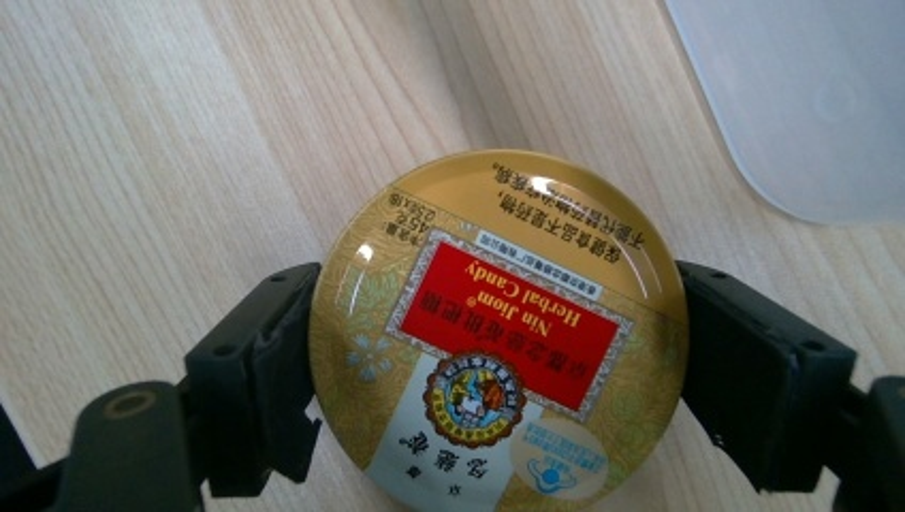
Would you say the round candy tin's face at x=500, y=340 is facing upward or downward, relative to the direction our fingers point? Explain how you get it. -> Normal (right, down, forward): x=0.00, y=0.06, z=-1.00
Fingers: x=-0.01, y=-0.29, z=0.96
Result: Up.
